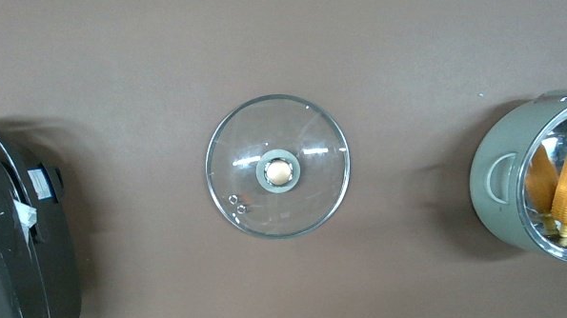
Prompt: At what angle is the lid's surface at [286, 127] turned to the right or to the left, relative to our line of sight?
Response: To the right by 4°.

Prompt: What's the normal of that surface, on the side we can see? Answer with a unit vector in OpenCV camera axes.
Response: [0.06, 0.04, -1.00]

